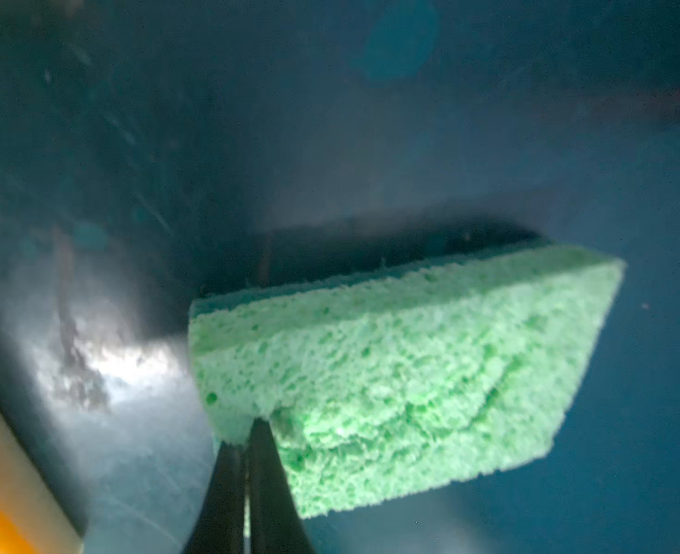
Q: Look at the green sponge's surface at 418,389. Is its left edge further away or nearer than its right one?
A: nearer
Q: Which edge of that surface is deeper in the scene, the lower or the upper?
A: the lower edge
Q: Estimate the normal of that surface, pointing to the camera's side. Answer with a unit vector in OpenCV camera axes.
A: [0.42, 0.41, -0.81]
